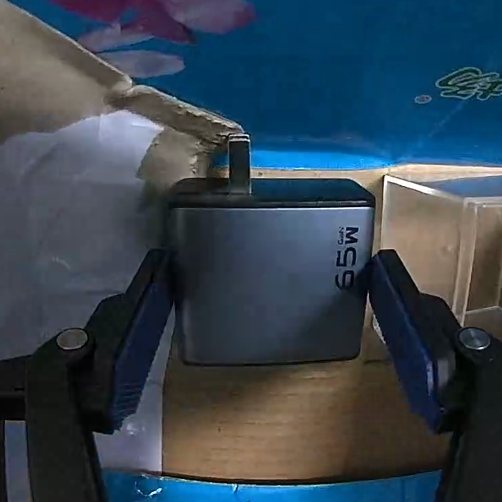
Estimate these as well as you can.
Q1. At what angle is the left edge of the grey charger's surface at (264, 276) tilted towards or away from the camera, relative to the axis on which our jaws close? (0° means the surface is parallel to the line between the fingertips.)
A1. 4° towards the camera

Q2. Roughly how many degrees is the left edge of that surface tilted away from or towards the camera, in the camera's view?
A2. 4° towards the camera

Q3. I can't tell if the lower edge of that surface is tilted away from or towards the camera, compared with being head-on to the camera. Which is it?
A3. away from the camera

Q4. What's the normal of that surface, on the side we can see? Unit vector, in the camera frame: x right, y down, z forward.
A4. x=0.03, y=0.32, z=-0.95

